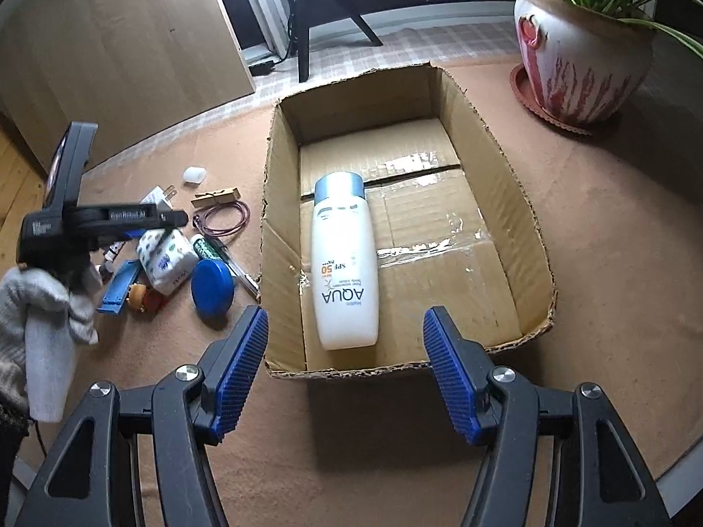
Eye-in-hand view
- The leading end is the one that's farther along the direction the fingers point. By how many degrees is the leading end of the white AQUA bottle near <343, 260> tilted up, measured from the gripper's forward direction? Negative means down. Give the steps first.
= Ends: upper <338, 171>; lower <347, 348>
Axis, lower to upper (right, down, forward): x=-0.06, y=-0.89, z=0.46
Fingers: x=-0.02, y=-0.36, z=0.93
Result: 42
